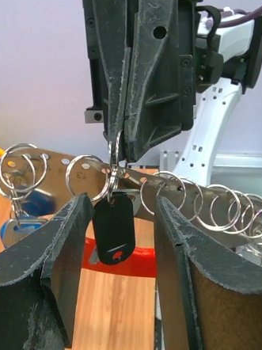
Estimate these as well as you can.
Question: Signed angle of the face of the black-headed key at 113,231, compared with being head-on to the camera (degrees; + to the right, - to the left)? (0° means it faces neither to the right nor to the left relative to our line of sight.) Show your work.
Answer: Normal (right, down, forward): [0.14, 0.32, -0.94]
Result: 6

